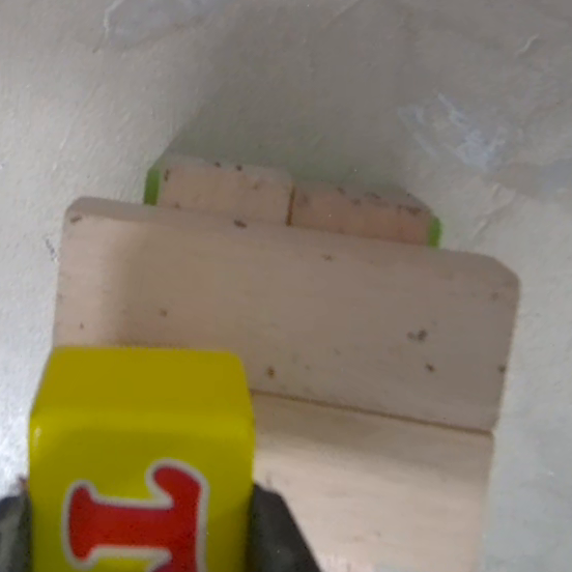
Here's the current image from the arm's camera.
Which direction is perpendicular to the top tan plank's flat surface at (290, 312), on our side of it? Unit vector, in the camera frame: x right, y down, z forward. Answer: [0.06, 0.27, -0.96]
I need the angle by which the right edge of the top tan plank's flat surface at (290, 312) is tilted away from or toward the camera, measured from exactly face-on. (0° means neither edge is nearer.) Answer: 4° away
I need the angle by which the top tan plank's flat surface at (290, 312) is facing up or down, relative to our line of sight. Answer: 17° down
